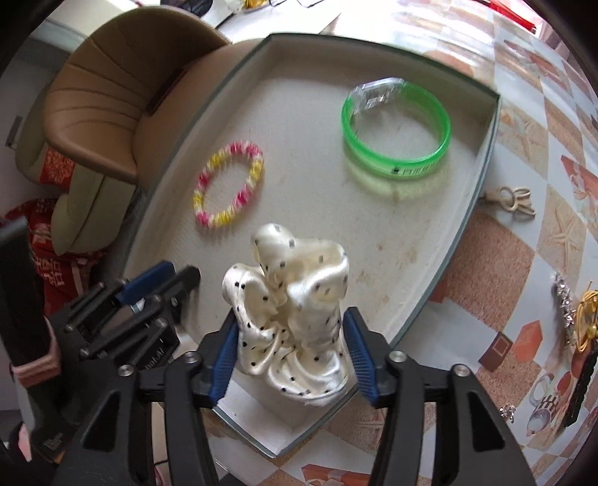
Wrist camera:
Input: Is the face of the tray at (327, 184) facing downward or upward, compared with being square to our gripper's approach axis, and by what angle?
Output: 19 degrees upward
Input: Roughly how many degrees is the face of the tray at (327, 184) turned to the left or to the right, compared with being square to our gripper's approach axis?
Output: 21 degrees to the left
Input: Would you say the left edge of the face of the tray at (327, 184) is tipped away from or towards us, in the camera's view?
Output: away from us
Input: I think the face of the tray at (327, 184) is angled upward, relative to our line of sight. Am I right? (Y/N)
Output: Y
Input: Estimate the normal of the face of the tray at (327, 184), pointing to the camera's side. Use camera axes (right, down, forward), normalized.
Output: x=-0.31, y=-0.12, z=-0.94
